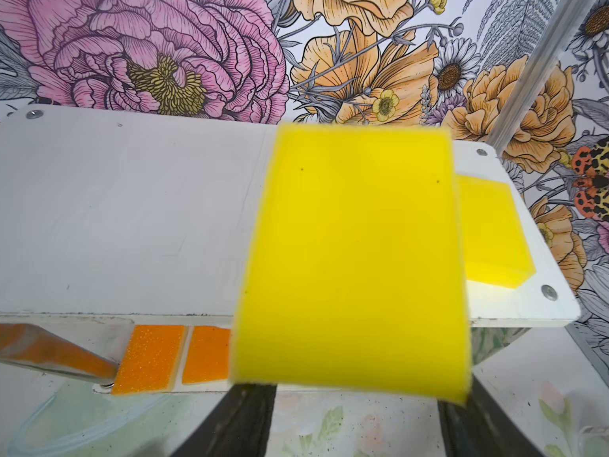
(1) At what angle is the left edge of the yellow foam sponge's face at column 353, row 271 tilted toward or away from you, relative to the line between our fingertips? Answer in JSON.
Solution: {"direction": "away", "degrees": 1}
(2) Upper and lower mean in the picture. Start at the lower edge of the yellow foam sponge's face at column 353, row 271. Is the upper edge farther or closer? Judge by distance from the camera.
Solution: farther
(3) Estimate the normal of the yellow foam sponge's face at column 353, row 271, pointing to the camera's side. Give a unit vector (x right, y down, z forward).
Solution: x=-0.19, y=-0.32, z=-0.93
